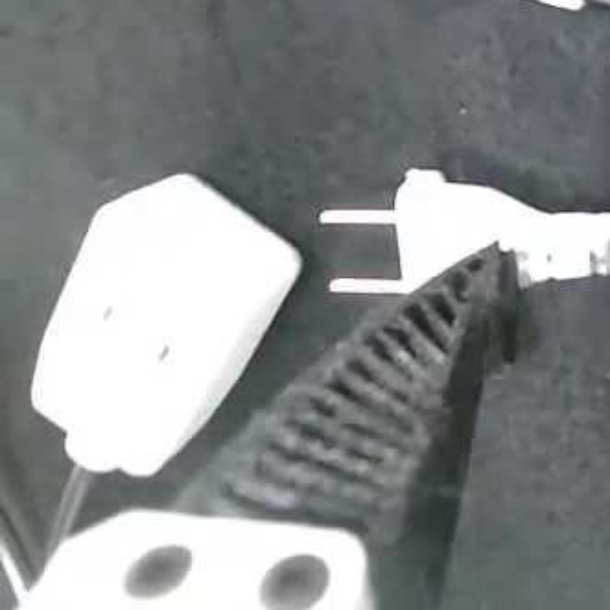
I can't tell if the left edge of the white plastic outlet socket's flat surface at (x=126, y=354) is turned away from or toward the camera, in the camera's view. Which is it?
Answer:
Away from the camera.
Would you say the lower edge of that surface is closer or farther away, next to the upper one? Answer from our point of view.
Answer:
Farther away.
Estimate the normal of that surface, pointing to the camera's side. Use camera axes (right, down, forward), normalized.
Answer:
(-0.46, 0.38, -0.80)
